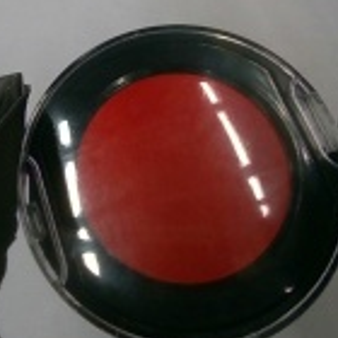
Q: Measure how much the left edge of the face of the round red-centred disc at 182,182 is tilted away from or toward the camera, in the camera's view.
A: Toward by 5°
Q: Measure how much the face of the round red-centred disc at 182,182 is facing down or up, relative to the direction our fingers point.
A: Up by 42°
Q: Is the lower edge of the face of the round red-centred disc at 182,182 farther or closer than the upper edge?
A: Closer
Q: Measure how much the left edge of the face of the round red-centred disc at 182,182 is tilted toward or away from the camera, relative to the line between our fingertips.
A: Away by 1°
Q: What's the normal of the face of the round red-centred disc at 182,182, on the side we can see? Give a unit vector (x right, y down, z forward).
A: x=0.06, y=-0.26, z=-0.96
